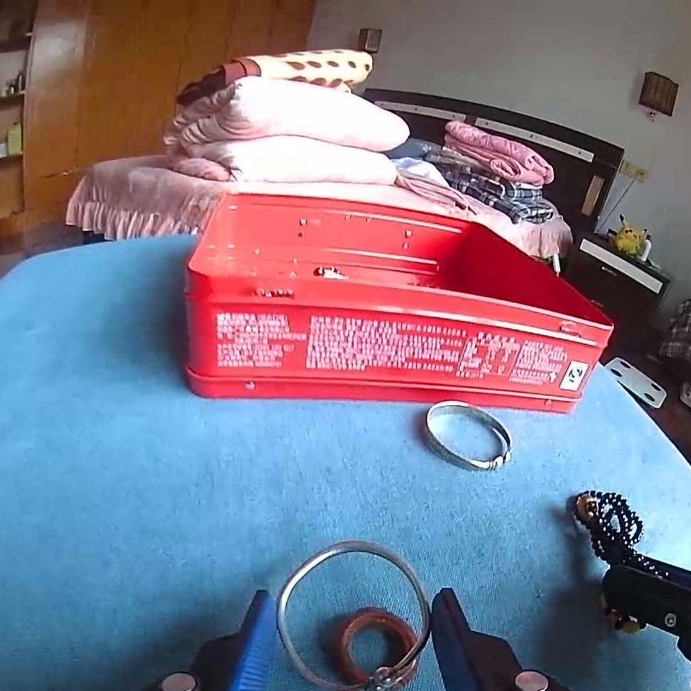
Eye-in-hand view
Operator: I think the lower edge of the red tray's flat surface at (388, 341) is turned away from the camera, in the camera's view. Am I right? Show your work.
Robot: Normal (right, down, forward): x=0.16, y=0.49, z=-0.86
Result: Yes
